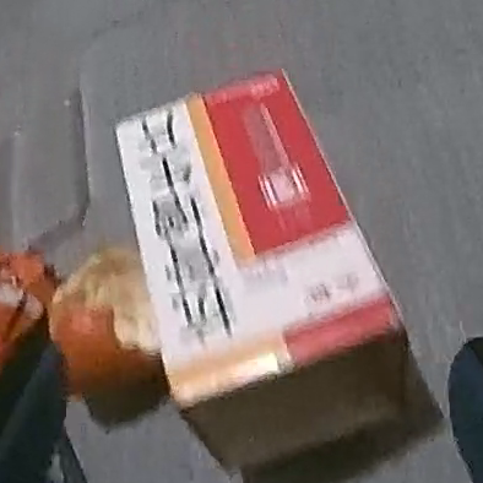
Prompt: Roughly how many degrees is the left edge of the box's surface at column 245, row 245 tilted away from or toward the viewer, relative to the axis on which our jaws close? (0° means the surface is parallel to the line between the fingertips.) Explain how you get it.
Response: Normal (right, down, forward): (-0.22, -0.55, -0.80)
Line between the fingertips: (1.00, 0.00, -0.01)
Result: away from the viewer by 13 degrees

